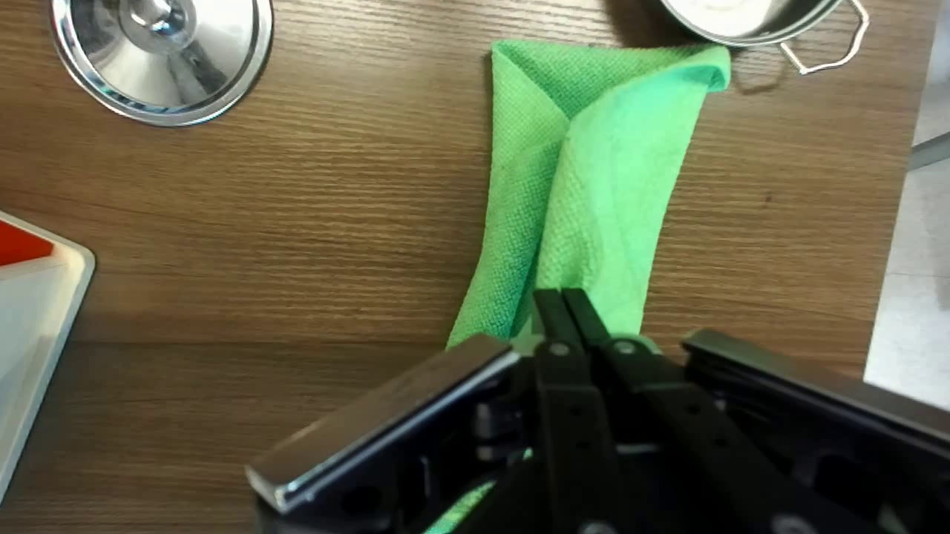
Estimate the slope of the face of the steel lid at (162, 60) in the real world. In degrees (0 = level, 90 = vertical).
4 degrees

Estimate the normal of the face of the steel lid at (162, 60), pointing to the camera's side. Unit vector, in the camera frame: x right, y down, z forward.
(0.08, 0.21, -0.98)

